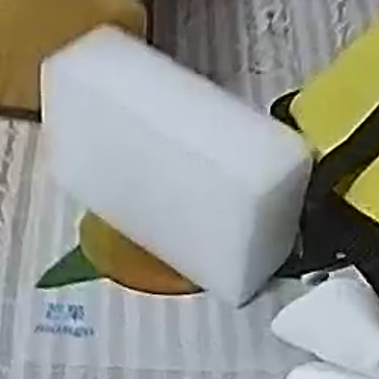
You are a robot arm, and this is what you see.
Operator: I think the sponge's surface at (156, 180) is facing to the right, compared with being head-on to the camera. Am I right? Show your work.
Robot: Normal (right, down, forward): x=-0.60, y=0.48, z=-0.64
Result: nope
